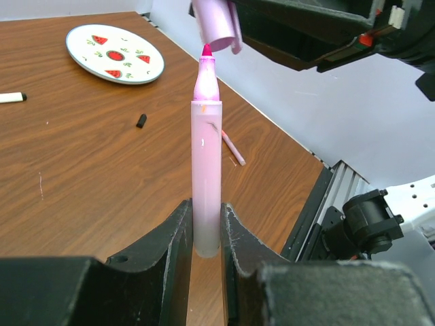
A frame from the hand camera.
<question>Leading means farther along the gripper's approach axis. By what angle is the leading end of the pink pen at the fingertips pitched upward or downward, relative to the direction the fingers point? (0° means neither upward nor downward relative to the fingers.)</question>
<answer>Up by 53 deg.</answer>
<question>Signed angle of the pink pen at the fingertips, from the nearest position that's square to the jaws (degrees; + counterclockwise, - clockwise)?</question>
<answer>-1</answer>
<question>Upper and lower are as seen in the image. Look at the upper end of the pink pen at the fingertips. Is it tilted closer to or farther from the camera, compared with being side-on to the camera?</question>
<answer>Closer.</answer>
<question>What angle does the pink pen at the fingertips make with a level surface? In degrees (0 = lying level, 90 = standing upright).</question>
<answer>46 deg.</answer>
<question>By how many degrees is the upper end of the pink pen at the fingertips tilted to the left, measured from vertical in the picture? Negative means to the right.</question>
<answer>0</answer>
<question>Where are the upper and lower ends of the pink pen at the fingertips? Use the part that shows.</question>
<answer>x=207, y=44 and x=206, y=257</answer>
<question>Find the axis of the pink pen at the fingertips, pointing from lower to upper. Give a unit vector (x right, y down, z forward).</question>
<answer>(0.01, -0.98, -0.18)</answer>
